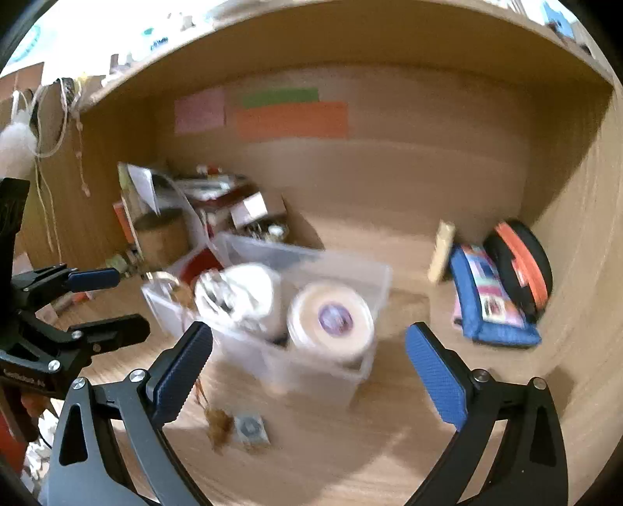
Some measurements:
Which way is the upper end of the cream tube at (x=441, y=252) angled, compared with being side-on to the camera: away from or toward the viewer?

Toward

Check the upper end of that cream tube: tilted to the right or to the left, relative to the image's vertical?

Right

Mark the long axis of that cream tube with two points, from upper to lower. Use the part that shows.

(x=449, y=221) and (x=431, y=283)

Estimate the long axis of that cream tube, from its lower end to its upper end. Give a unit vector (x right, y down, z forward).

(-0.01, -0.85, -0.52)

